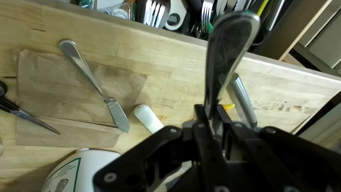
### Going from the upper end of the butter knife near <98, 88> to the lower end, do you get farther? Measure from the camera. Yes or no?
Yes

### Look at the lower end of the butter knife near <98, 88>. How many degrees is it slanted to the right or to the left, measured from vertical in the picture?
36 degrees right

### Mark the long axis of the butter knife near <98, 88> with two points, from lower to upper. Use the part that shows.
<129, 130> and <63, 39>

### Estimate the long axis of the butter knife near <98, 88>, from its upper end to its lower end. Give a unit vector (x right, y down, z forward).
(0.24, 0.66, 0.71)

